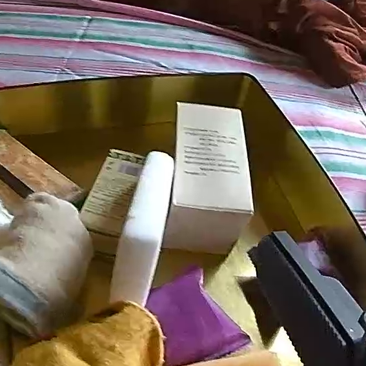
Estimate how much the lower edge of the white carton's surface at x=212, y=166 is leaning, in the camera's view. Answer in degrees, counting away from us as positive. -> -43
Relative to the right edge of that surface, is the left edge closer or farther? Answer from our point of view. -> Closer
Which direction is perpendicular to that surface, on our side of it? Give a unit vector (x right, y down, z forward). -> (0.17, -0.63, -0.76)
